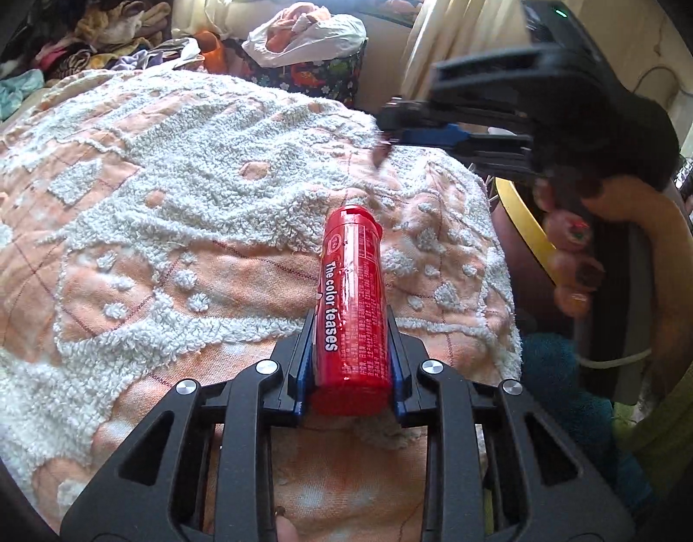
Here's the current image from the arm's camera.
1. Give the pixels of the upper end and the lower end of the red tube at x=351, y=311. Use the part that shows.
x=350, y=206 and x=352, y=415
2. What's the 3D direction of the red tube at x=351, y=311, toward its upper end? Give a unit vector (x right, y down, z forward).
x=0.00, y=-0.77, z=0.64
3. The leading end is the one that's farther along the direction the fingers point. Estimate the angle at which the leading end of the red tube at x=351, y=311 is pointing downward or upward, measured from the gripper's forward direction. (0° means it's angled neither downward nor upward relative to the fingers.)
32° up
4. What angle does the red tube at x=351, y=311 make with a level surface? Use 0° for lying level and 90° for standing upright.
4°
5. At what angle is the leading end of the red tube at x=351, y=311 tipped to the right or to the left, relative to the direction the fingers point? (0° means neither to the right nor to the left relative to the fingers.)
0°
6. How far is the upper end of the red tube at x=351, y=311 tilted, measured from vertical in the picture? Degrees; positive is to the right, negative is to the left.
-1
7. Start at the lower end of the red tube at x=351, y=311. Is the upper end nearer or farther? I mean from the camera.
farther
